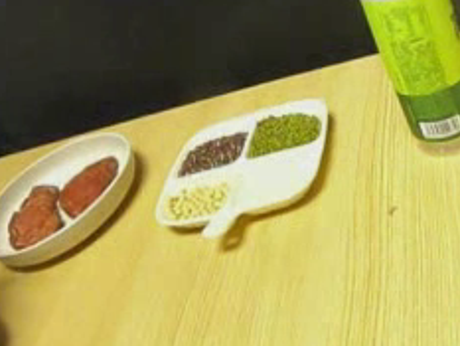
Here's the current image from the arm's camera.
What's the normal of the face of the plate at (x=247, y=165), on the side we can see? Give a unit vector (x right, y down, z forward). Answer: x=-0.47, y=-0.73, z=-0.50
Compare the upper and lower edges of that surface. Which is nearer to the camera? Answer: lower
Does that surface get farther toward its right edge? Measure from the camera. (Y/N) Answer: N
